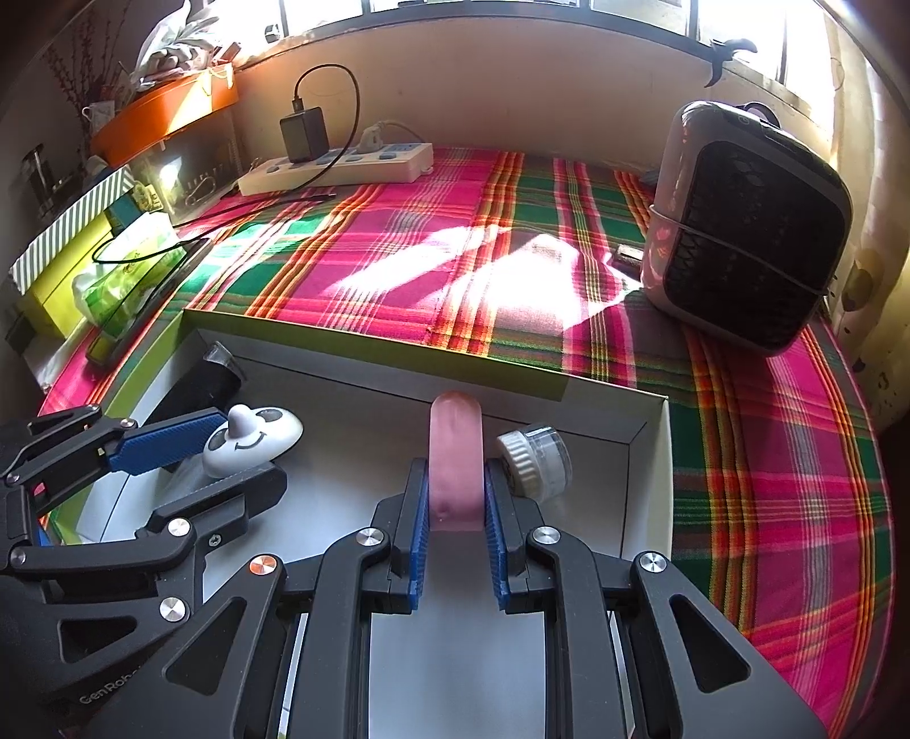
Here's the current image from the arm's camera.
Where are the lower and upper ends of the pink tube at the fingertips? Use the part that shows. (454, 532) and (457, 391)
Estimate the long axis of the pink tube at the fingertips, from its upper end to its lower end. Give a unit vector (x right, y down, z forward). [-0.02, 0.87, -0.49]
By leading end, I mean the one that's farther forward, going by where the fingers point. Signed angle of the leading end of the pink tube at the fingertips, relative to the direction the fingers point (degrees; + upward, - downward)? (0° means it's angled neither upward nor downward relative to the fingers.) 47
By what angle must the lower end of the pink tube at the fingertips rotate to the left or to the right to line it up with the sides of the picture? turn it to the right by 1 degree
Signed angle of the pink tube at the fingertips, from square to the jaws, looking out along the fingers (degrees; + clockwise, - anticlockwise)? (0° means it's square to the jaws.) 2
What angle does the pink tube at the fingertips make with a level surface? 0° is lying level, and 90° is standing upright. 9 degrees
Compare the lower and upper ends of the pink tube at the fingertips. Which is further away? the upper end
